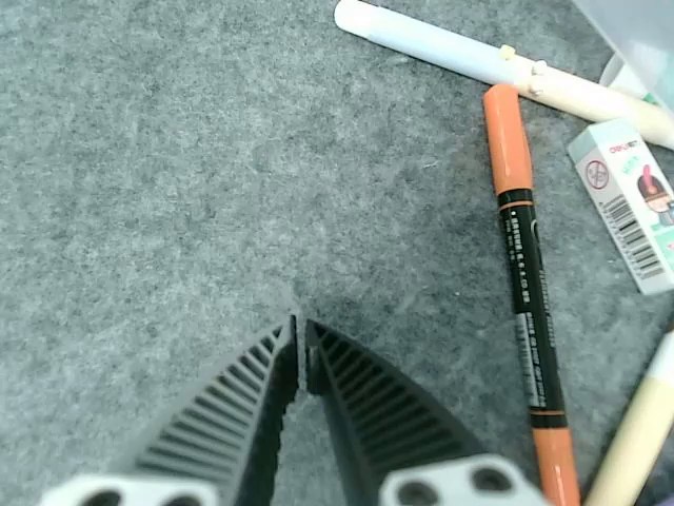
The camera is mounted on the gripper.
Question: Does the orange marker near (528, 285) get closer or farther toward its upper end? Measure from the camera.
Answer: farther

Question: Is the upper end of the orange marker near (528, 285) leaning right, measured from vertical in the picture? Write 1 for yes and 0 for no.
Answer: 0

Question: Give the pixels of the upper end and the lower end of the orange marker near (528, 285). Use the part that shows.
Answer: (500, 84) and (560, 505)

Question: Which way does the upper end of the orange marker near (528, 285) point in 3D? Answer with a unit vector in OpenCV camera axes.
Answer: [-0.05, -0.97, 0.23]

